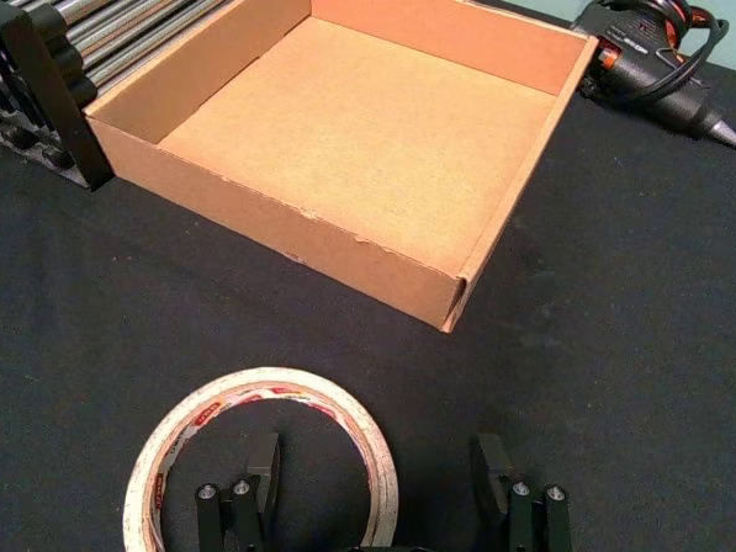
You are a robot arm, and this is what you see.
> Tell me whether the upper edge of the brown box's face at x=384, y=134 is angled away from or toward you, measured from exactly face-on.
away
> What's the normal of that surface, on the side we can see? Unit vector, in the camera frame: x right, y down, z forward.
(0.03, -0.58, -0.81)
